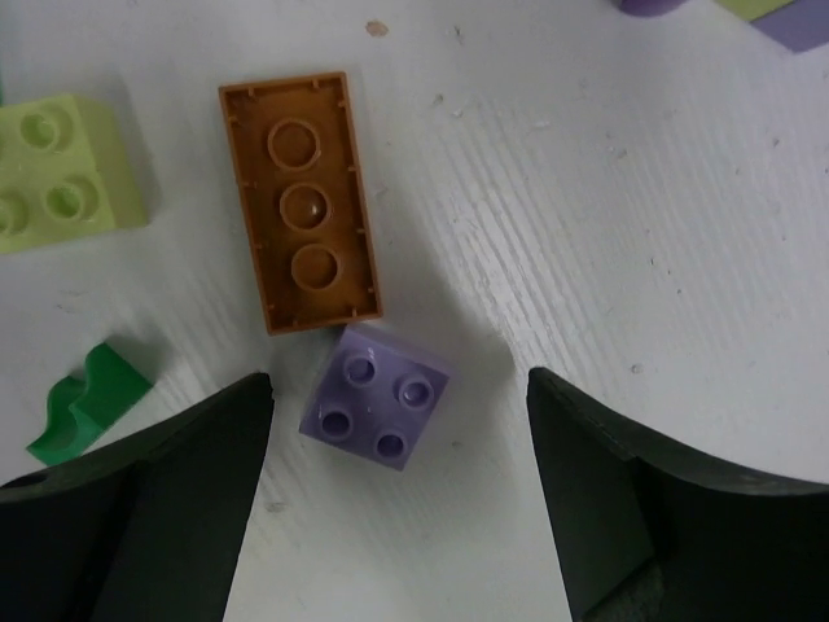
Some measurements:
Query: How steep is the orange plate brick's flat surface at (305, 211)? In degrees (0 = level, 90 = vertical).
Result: 1°
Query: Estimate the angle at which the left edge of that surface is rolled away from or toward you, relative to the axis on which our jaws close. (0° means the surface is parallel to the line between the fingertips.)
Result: toward by 9°
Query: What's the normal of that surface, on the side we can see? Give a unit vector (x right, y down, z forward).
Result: [0.14, 0.17, -0.98]
